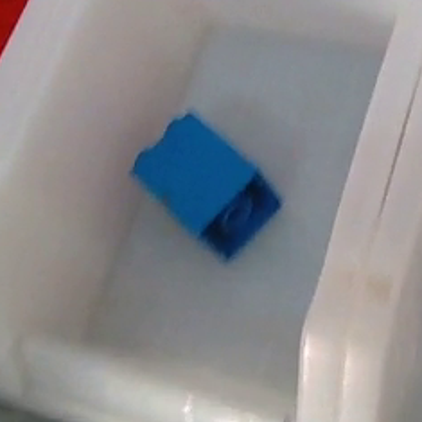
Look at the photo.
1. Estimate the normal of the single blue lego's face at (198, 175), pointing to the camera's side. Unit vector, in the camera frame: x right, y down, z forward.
x=-0.40, y=-0.35, z=-0.85
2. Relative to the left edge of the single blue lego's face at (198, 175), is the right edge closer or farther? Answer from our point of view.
closer
